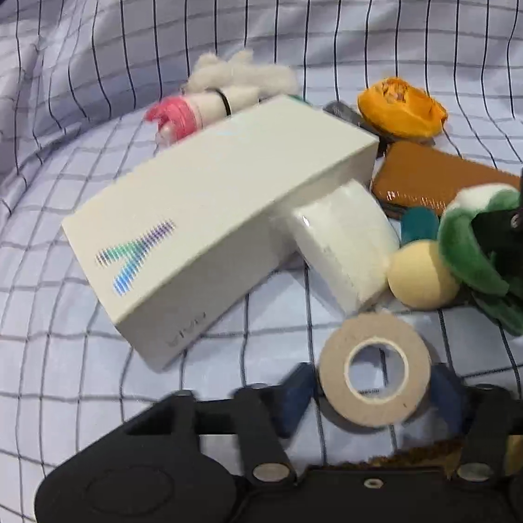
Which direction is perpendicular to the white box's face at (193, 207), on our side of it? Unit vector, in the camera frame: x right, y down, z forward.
[-0.10, -0.61, -0.78]
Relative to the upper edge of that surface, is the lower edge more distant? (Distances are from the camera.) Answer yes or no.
No.
